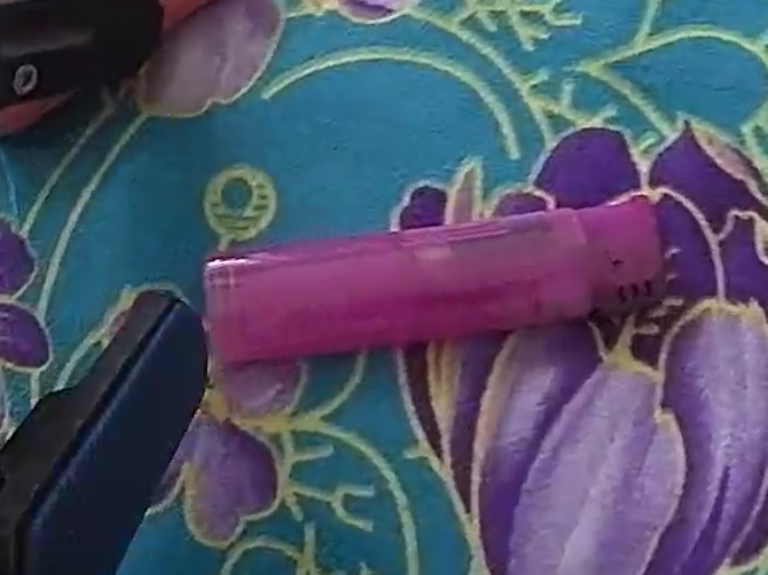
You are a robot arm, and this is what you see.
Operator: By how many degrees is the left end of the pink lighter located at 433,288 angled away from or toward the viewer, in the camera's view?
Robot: 2° away.
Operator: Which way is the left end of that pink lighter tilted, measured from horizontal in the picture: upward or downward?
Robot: Down.
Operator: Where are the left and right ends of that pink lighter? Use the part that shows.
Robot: 204,319 and 661,246
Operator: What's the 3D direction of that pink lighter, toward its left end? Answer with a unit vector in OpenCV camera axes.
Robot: [-0.98, 0.16, 0.09]
